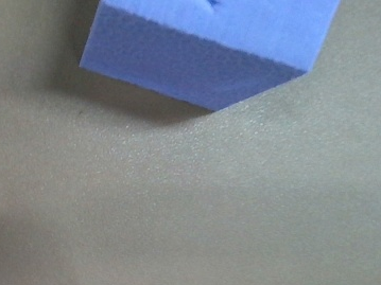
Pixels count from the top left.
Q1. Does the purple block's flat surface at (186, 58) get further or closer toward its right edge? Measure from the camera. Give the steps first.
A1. Normal (right, down, forward): [-0.28, 0.94, -0.20]
Result: Closer.

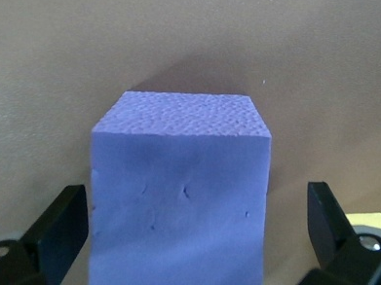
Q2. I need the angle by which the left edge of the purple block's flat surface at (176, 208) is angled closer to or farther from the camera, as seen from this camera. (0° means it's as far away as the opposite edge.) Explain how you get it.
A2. Normal (right, down, forward): [-0.04, 0.34, -0.94]
Result: Farther from the camera by 5°.

